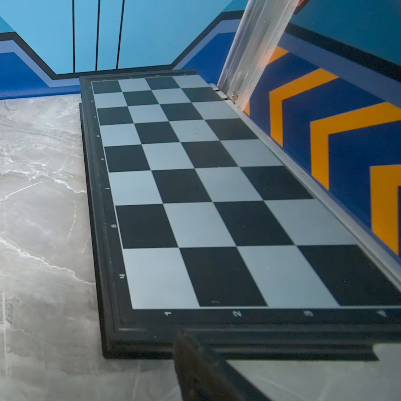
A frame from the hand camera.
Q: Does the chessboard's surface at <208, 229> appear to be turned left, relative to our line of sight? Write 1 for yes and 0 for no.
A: 0
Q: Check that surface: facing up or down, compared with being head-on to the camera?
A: Up
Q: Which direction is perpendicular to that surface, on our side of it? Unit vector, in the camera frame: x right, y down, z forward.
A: [0.32, -0.69, -0.65]
